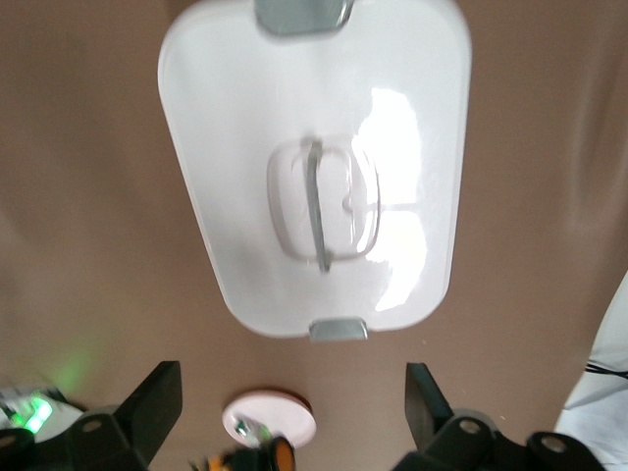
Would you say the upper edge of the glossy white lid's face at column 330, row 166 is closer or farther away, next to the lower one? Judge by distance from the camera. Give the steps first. Normal (right, down, forward): x=-0.02, y=0.54, z=-0.84
Result: closer
